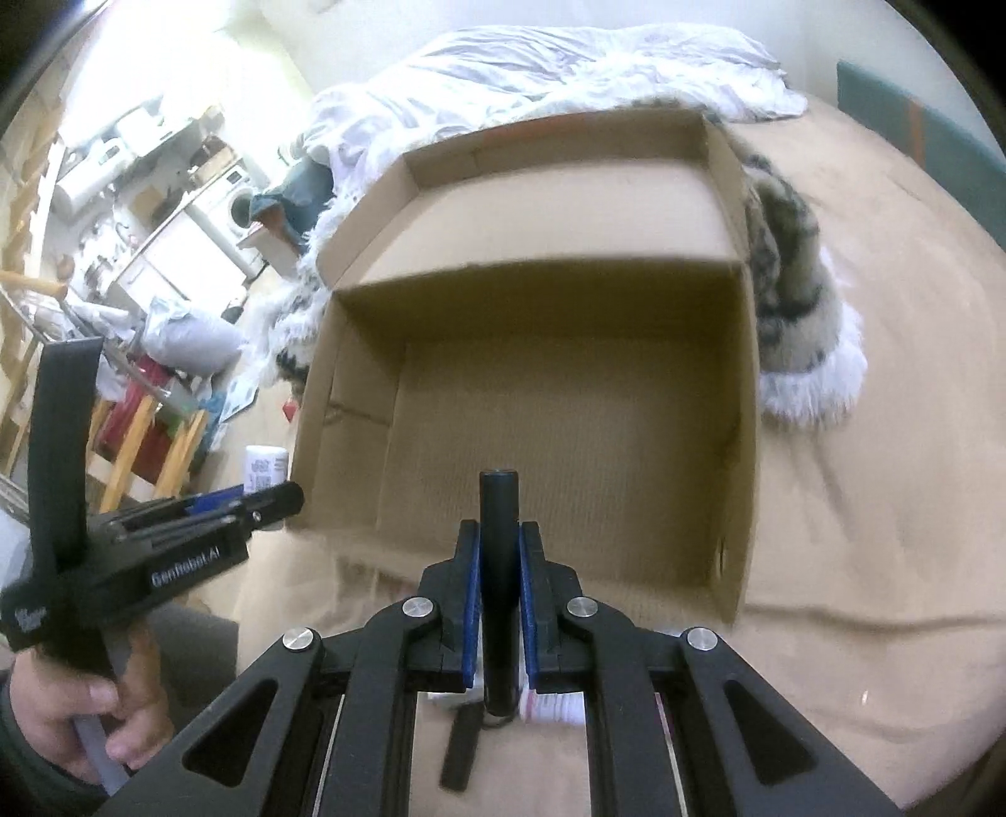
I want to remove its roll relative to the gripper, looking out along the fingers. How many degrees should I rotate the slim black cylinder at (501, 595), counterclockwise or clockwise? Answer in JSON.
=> {"turn": "CW", "degrees": 1}
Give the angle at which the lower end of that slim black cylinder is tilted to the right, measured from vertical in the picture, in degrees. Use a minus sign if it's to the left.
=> 1
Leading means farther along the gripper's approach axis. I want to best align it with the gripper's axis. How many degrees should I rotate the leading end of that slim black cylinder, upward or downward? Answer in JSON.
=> {"turn": "down", "degrees": 69}
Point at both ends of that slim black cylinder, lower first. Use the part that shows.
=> (502, 717) and (499, 471)
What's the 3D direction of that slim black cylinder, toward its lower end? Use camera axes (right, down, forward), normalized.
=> x=0.02, y=0.98, z=-0.17
